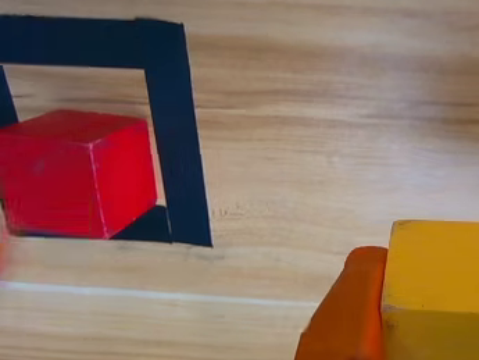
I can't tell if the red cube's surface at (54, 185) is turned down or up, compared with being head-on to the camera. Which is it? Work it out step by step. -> Normal (right, down, forward): [-0.39, 0.28, -0.88]
Result: Down.
